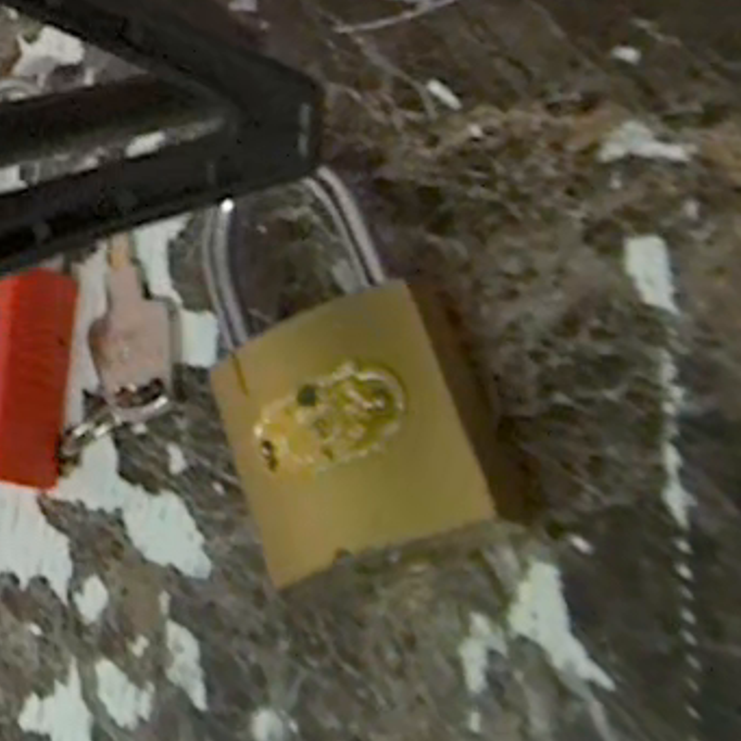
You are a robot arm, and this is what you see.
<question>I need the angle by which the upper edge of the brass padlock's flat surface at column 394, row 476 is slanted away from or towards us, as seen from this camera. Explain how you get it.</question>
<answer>Normal (right, down, forward): x=-0.48, y=-0.11, z=-0.87
Result: 4° away from us.</answer>
